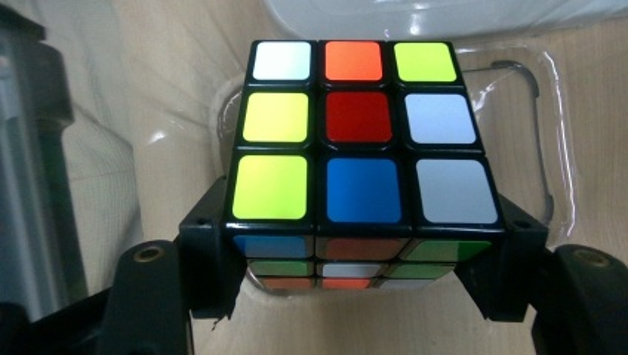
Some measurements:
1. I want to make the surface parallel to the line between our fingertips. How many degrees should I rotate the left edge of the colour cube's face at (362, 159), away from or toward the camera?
Turn it 2° toward the camera.
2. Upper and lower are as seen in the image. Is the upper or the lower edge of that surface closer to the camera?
Lower.
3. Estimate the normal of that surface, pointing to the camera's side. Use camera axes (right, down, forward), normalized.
(-0.02, -0.46, -0.89)
